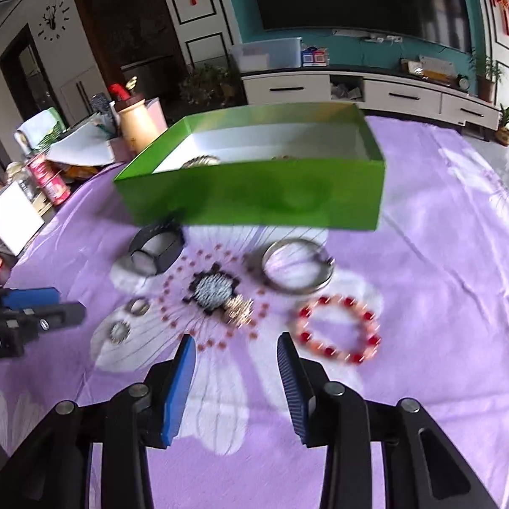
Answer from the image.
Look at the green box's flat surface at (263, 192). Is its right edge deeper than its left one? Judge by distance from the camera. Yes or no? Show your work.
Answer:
Normal (right, down, forward): [-0.21, 0.75, -0.63]
Result: no
